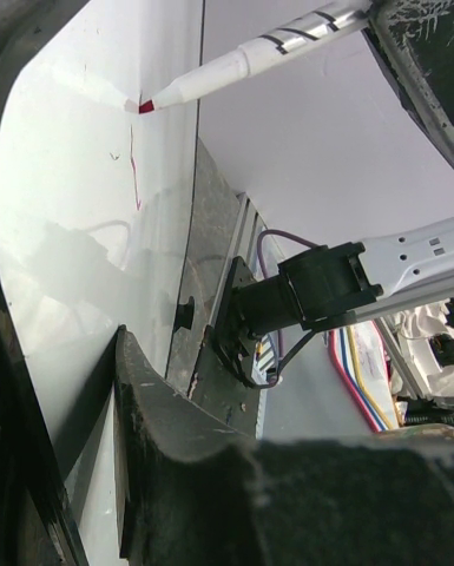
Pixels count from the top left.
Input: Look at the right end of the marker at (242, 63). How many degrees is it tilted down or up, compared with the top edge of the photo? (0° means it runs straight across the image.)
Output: 24° up
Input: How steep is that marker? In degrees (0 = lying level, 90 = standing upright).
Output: 66°
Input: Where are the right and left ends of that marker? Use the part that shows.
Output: (370, 6) and (138, 109)
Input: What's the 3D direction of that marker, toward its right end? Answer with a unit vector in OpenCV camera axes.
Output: (0.94, -0.34, 0.05)
